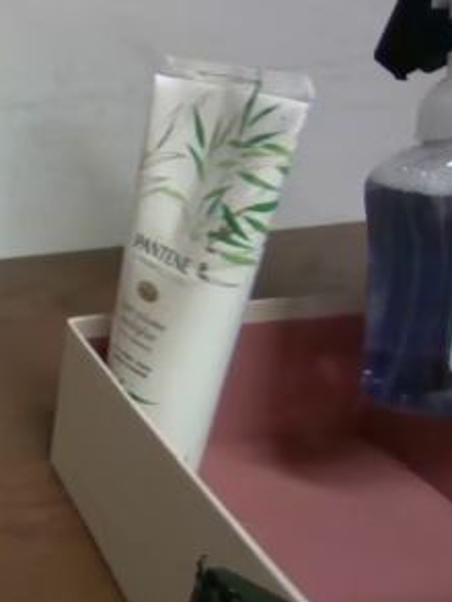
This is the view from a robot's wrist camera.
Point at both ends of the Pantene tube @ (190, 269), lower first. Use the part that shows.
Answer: (153, 459) and (230, 57)
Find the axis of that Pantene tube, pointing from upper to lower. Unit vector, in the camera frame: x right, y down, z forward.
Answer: [-0.16, 0.93, 0.33]
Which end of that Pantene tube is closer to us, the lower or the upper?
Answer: upper
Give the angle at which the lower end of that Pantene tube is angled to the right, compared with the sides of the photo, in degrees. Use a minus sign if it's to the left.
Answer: -11
